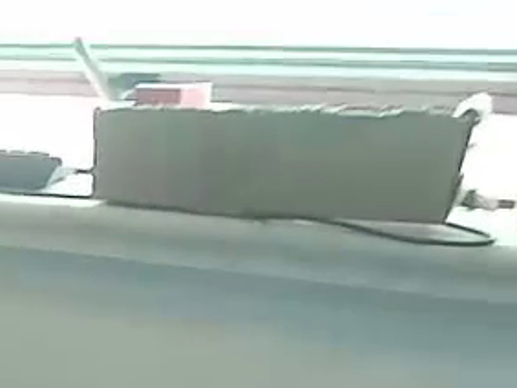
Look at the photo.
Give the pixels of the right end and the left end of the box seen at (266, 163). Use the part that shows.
(462, 173) and (92, 155)
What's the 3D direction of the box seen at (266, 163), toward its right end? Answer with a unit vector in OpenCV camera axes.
x=0.97, y=0.11, z=-0.21
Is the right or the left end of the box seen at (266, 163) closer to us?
The right end
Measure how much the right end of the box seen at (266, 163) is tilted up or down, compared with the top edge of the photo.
3° down
